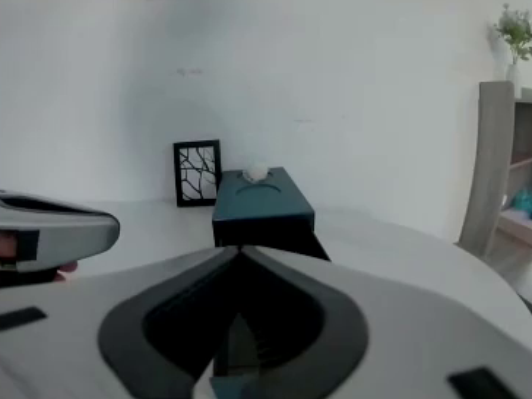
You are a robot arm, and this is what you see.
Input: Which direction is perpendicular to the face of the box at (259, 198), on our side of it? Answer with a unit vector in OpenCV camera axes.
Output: x=-0.03, y=-0.91, z=-0.42
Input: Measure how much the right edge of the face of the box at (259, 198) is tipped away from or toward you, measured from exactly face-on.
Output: 5° toward me.
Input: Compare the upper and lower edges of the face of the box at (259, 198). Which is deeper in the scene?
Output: The upper edge.
